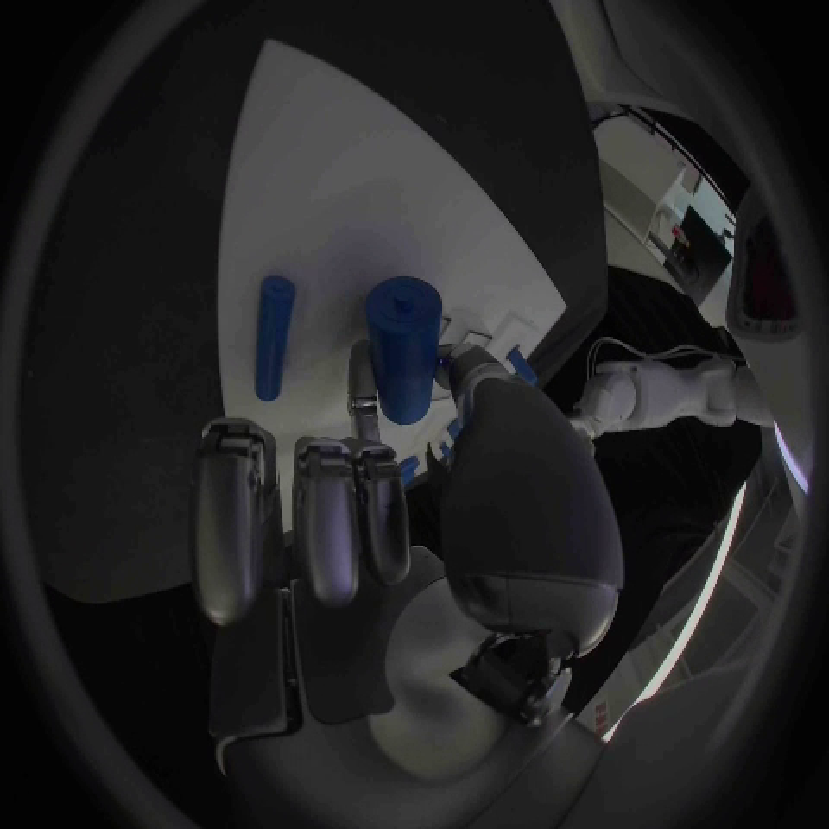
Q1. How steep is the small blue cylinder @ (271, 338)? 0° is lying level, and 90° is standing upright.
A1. 1 degree

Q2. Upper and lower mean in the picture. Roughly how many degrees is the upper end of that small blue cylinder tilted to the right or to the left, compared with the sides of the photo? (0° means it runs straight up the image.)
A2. 6 degrees right

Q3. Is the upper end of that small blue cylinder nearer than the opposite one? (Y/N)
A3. Y

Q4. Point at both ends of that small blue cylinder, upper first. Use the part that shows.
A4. (280, 277) and (267, 400)

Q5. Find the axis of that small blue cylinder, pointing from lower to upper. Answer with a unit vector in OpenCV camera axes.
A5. [0.47, -0.65, -0.60]

